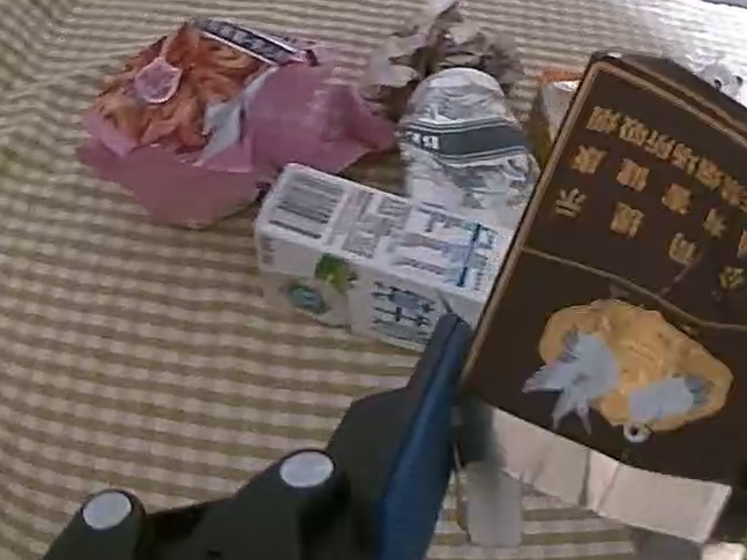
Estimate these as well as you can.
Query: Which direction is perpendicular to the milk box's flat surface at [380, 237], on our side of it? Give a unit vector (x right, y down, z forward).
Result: (0.06, -0.55, -0.83)
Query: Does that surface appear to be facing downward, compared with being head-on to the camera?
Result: no
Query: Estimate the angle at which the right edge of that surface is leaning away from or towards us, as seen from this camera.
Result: 5° away
